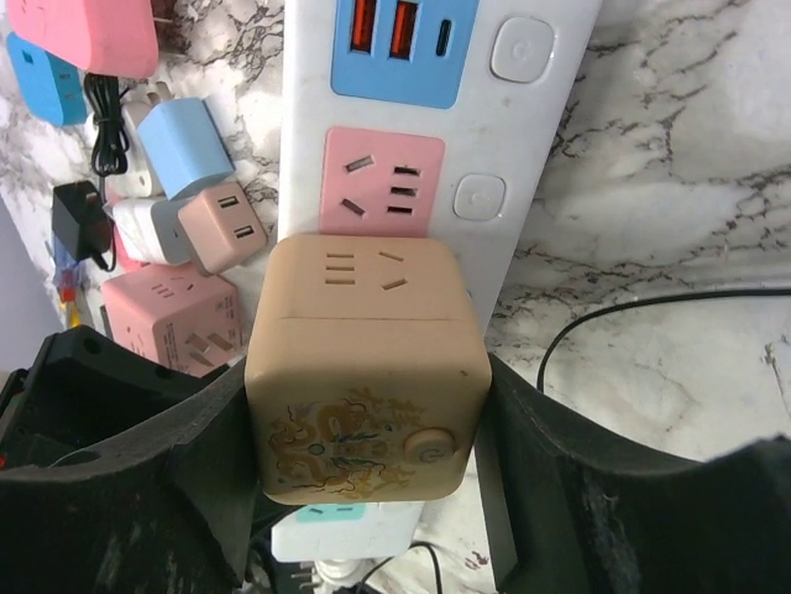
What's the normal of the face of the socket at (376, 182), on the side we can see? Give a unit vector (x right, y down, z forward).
[0.07, 0.60, -0.80]
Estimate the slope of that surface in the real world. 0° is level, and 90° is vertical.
41°
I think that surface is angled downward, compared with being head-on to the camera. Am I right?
yes
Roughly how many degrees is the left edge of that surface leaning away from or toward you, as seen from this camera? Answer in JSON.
{"direction": "toward", "degrees": 2}
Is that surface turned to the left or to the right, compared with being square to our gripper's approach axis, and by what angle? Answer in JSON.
{"direction": "right", "degrees": 4}
